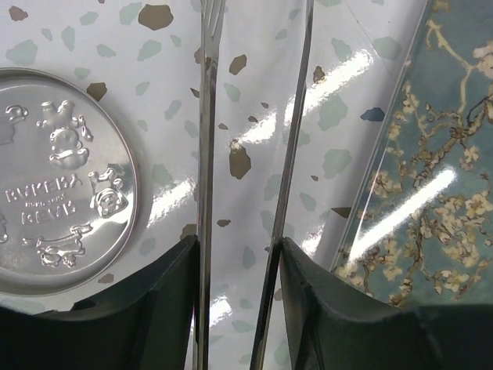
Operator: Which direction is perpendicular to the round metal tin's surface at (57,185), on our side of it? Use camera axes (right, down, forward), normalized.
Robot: x=-0.01, y=0.08, z=-1.00
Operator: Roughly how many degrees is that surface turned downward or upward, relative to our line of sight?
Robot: 6° downward
